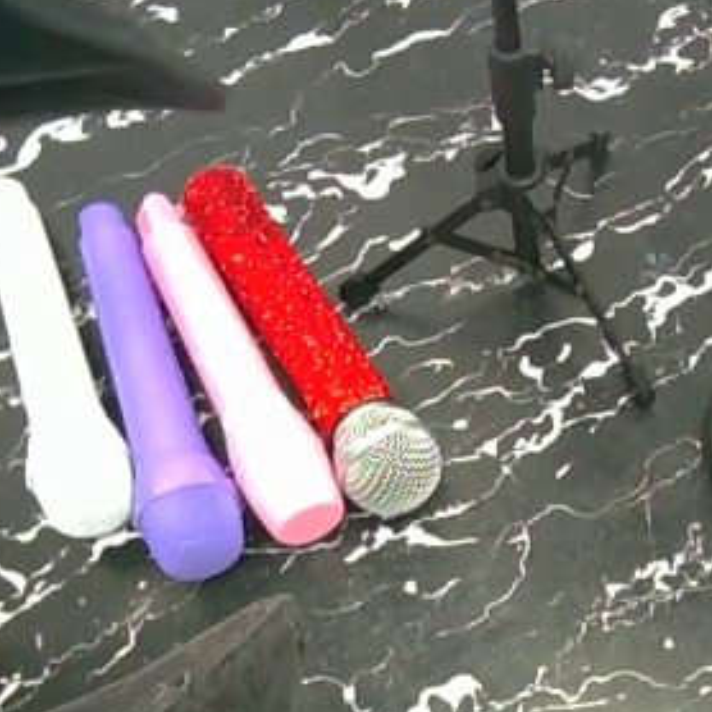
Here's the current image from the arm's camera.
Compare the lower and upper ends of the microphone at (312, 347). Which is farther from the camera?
Upper
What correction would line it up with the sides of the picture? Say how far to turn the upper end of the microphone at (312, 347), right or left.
Turn it right by 34 degrees
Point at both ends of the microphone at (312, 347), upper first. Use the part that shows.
(195, 174) and (420, 506)
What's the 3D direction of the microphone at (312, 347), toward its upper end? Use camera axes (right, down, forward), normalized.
[-0.45, -0.65, 0.62]
